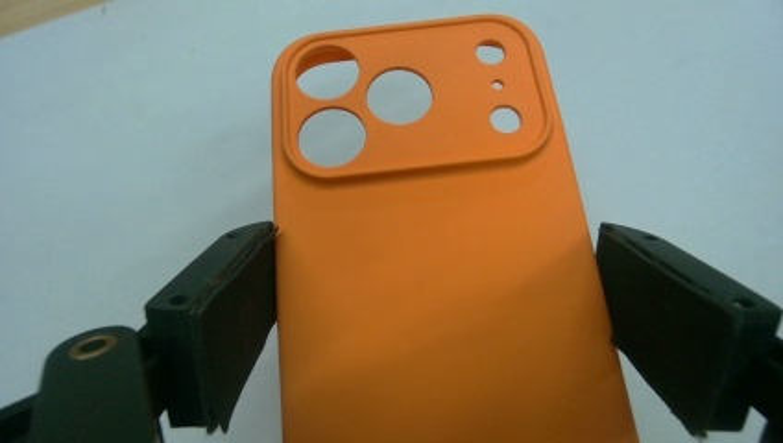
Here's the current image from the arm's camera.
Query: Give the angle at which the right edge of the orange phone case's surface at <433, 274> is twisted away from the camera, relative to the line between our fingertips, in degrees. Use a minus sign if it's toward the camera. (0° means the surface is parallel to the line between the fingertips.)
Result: -2
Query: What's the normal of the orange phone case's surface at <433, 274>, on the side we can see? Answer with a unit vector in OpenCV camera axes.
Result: (-0.03, -0.21, -0.98)
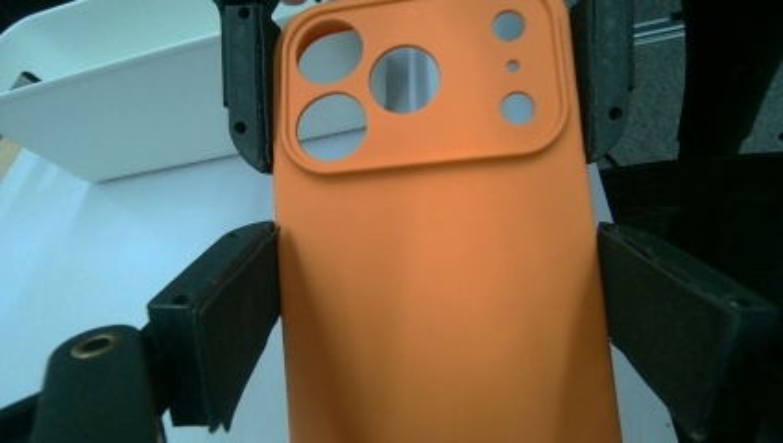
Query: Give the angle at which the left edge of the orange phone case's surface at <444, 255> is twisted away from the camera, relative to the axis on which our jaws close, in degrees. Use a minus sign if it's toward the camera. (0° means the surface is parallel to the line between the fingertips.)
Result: 6
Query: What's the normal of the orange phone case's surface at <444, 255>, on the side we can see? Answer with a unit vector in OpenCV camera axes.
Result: (-0.11, -0.10, -0.99)
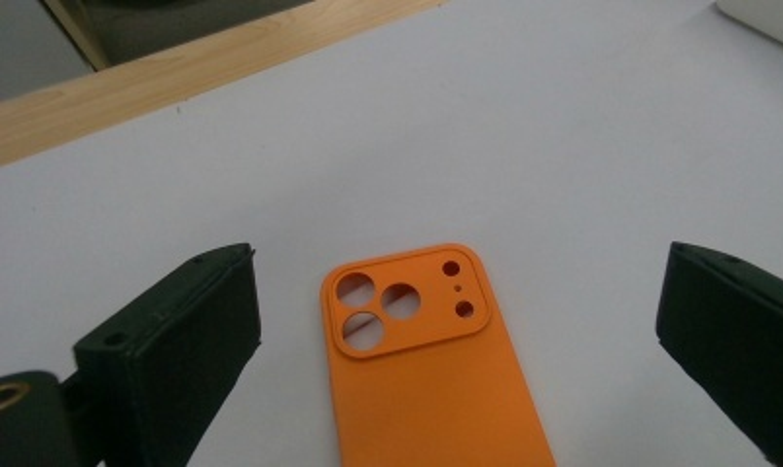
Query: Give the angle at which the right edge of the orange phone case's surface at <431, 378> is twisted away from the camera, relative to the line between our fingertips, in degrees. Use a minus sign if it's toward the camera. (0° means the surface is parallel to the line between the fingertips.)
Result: 0
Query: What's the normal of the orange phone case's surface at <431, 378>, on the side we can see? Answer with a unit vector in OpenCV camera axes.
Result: (-0.05, -0.51, -0.86)
